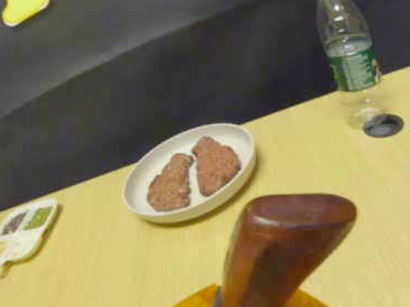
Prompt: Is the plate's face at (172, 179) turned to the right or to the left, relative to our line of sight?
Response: to the left

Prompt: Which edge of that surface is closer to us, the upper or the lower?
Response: the lower edge

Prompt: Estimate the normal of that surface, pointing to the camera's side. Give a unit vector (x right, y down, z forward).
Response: x=-0.44, y=-0.74, z=-0.50

